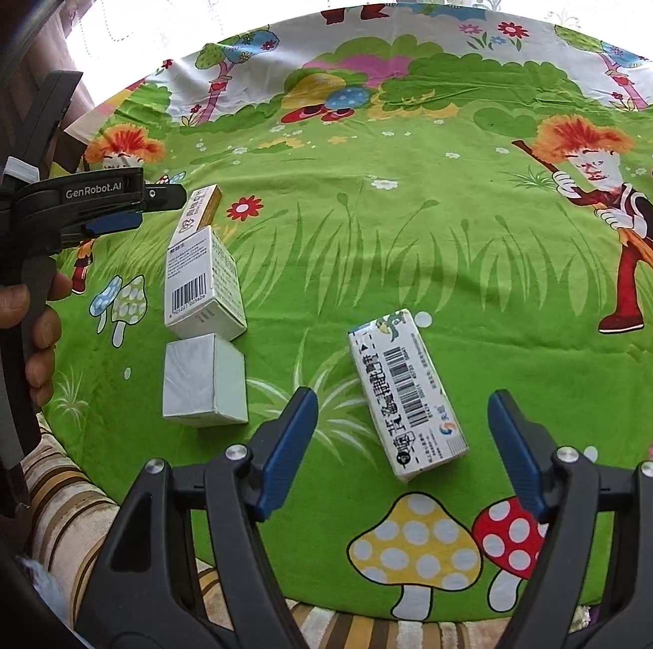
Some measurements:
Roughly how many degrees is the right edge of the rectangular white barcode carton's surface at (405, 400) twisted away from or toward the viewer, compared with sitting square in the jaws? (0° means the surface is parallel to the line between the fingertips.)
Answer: toward the viewer by 8°
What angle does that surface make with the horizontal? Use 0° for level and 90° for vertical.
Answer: 5°
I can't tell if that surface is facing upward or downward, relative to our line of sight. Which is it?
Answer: upward
